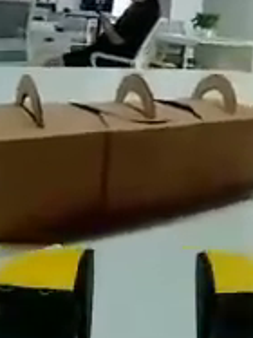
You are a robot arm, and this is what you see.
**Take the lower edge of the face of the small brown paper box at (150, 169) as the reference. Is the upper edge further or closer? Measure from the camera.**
closer

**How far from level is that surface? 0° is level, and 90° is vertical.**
90 degrees

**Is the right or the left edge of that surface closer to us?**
left

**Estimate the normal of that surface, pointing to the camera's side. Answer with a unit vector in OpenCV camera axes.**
x=0.48, y=0.38, z=-0.79

